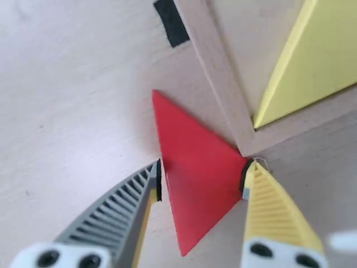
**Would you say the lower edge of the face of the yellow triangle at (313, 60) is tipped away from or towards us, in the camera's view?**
Away

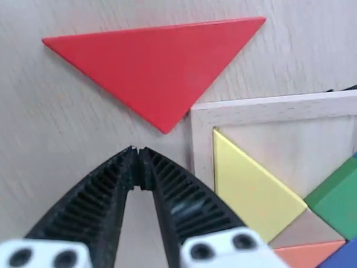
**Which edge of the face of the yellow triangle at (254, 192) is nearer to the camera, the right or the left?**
Left

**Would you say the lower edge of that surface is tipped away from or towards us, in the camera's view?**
Away

